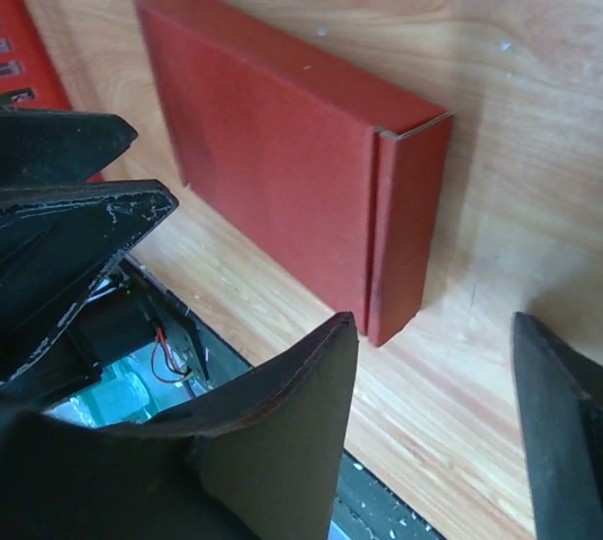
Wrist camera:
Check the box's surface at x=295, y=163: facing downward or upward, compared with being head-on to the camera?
downward
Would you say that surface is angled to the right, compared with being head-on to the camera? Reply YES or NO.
NO
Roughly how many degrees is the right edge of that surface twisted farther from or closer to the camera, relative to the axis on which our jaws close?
40 degrees closer to the camera
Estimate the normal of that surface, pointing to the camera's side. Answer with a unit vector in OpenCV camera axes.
x=-0.79, y=0.45, z=-0.42
